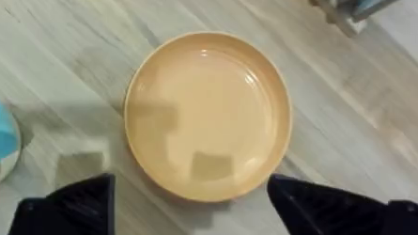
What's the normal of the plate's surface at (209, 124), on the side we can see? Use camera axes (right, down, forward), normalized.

(0.31, -0.14, -0.94)

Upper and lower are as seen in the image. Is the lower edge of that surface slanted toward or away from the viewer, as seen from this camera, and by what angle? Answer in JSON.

{"direction": "toward", "degrees": 8}

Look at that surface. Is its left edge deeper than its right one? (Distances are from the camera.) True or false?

False.

